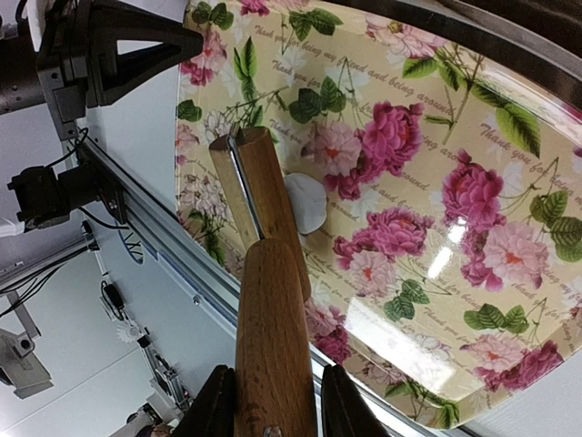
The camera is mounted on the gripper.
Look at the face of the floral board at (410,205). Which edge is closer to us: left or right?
the right edge
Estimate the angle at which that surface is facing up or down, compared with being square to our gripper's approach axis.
down by 3 degrees
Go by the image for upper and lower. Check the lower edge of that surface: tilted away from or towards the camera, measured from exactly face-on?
away from the camera
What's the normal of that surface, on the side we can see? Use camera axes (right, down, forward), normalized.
[-0.63, 0.38, -0.68]
